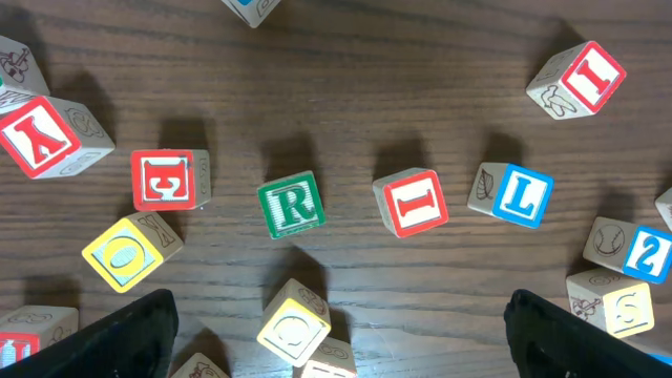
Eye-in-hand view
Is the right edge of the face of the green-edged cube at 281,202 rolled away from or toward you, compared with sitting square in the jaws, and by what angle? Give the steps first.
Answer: Normal (right, down, forward): (0.08, 0.10, -0.99)
Line between the fingertips: (1.00, 0.01, -0.01)
Result: away by 5 deg
